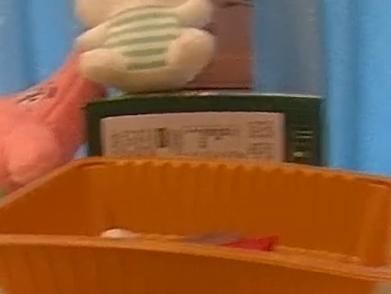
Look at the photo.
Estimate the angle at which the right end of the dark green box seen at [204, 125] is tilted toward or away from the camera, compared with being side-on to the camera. Away from the camera by 2°.
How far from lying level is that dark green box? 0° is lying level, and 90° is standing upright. 1°.
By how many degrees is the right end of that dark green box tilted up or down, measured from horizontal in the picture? 0°.
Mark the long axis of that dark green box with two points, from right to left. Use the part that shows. [323, 131] and [86, 129]
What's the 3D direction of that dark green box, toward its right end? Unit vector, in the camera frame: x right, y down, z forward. [1.00, -0.01, 0.01]
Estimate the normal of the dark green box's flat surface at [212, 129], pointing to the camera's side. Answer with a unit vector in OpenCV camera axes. [0.01, 0.07, -1.00]
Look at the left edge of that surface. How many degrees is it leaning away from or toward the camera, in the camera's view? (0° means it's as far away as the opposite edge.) Toward the camera by 2°.
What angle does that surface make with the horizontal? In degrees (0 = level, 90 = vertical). 85°.
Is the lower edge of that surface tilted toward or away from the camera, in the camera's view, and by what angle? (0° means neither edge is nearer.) Away from the camera by 2°.
